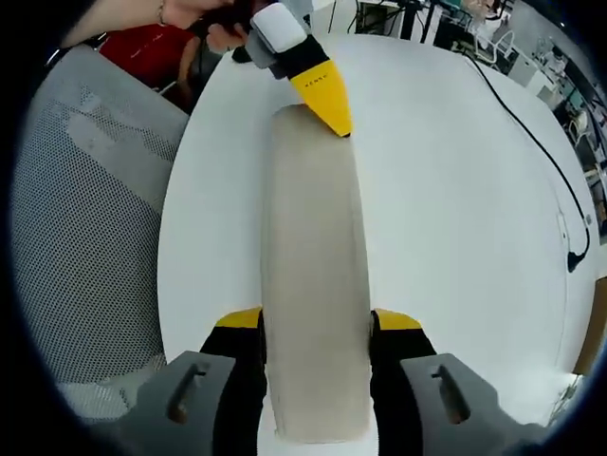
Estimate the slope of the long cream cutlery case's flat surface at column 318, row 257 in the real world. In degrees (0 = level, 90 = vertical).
6 degrees

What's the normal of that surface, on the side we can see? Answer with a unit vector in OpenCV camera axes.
(-0.02, -0.27, -0.96)

